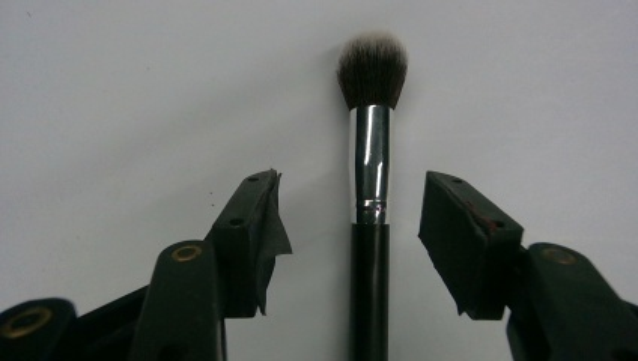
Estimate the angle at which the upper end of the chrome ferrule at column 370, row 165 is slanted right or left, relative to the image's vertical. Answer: right by 1 deg
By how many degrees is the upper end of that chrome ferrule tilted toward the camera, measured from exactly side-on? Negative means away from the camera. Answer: -6
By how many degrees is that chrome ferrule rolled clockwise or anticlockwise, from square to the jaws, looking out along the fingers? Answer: clockwise by 2 deg
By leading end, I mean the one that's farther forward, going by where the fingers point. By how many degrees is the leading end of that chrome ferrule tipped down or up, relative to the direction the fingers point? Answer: up by 70 deg
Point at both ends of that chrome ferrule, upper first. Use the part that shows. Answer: column 371, row 106 and column 369, row 223
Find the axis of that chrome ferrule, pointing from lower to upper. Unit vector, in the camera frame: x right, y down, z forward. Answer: [0.03, -1.00, 0.05]
